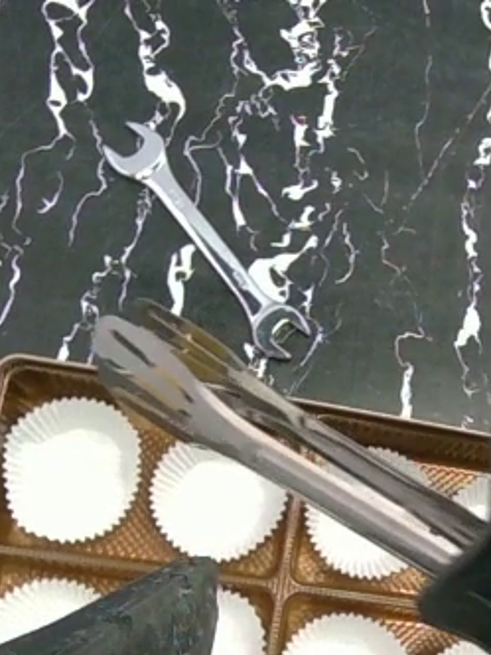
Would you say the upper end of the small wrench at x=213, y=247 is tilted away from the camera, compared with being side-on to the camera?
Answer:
yes
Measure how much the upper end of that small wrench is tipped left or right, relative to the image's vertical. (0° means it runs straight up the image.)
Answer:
38 deg left
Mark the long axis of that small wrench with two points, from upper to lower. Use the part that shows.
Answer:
x=120, y=129 and x=297, y=353
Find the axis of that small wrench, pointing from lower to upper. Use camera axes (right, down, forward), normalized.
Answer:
x=-0.58, y=-0.76, z=0.28
